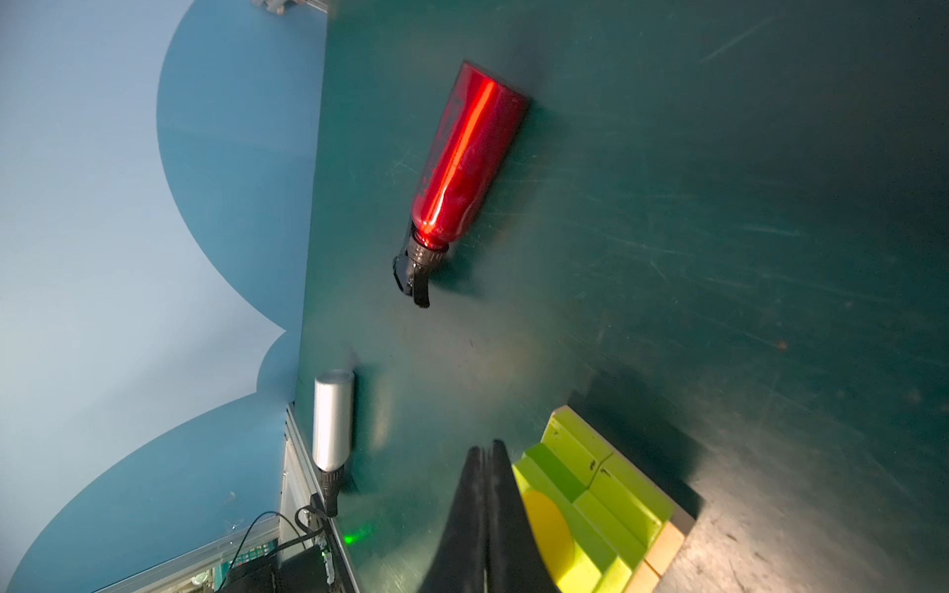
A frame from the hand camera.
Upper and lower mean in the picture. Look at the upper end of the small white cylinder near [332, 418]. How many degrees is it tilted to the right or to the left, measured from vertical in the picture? to the right by 2°
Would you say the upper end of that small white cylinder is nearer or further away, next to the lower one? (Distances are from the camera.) nearer
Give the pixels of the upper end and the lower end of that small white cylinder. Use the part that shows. [333, 370] and [330, 471]
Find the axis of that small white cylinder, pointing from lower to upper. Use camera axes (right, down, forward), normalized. [0.09, -0.98, -0.20]
